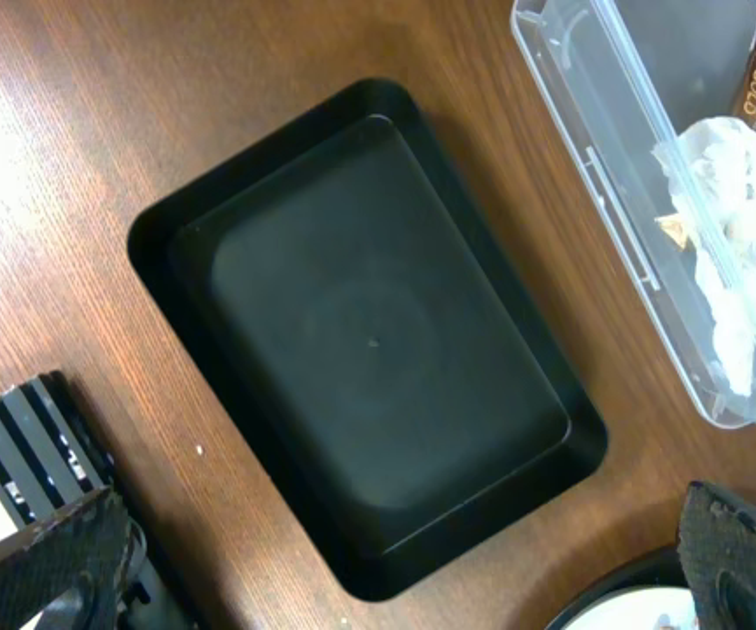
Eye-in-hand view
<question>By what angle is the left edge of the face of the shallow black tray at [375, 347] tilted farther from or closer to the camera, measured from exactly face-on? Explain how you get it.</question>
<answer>Normal (right, down, forward): [0.01, 0.06, -1.00]
Result: 0°</answer>
